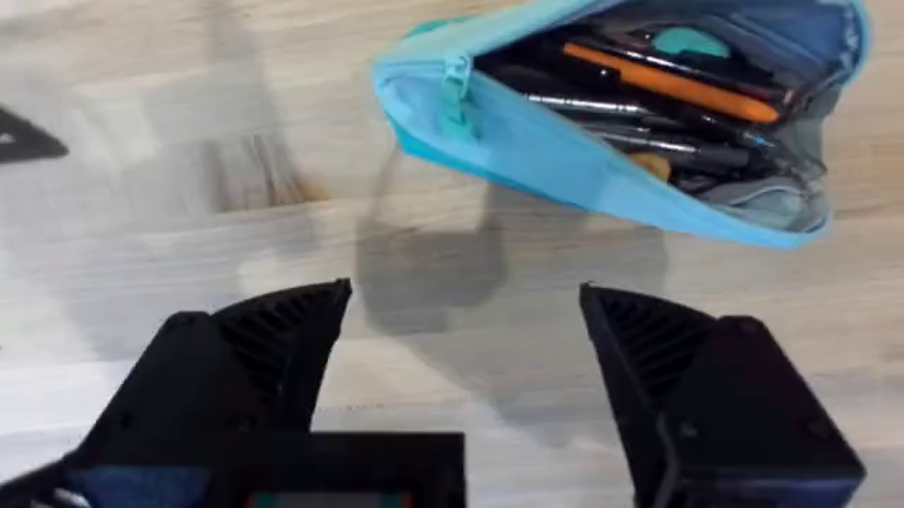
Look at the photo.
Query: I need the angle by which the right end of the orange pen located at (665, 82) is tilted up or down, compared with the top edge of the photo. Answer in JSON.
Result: {"direction": "down", "degrees": 19}
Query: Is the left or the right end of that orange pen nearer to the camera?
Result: left
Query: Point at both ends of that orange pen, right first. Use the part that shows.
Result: (777, 120) and (563, 46)
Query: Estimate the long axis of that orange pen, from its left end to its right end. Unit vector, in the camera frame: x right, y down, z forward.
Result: [0.96, 0.28, 0.10]
